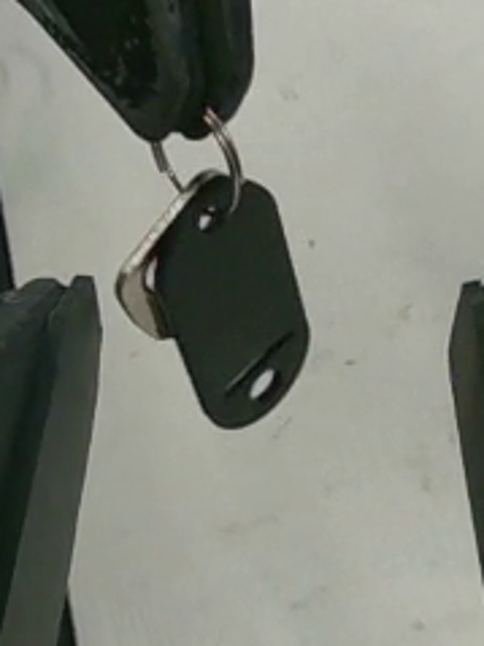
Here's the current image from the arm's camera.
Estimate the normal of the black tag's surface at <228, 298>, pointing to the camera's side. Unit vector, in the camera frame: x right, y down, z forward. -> [0.57, 0.34, -0.75]
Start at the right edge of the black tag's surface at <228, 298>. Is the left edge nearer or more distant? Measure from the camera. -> nearer
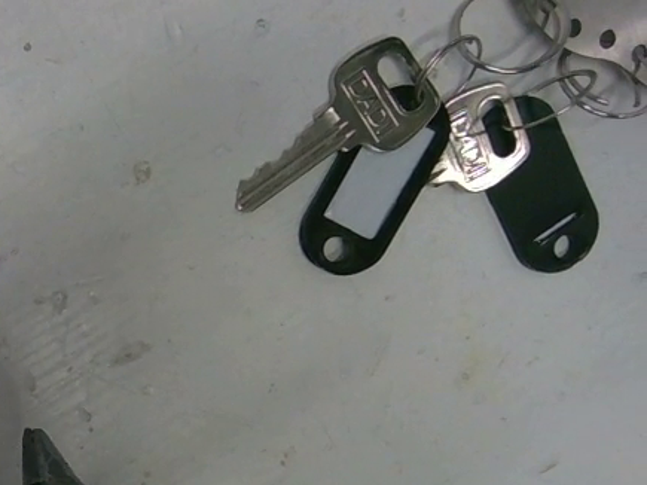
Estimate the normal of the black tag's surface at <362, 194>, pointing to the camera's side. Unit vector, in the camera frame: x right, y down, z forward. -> [0.46, 0.00, -0.89]
